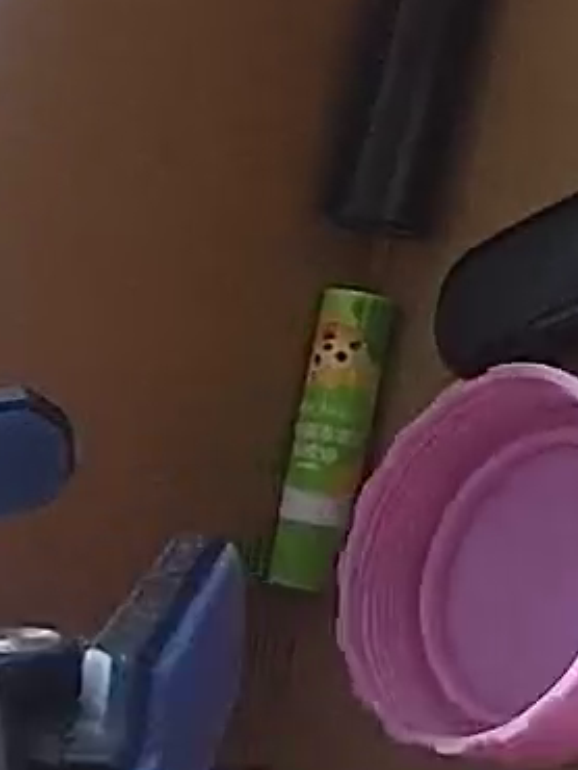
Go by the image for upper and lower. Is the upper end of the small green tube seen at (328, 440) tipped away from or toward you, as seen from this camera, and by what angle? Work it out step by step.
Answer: Ends: upper (364, 287); lower (292, 593)
Axis, lower to upper (right, down, forward): x=0.23, y=-0.97, z=0.06
Result: Away by 2°.
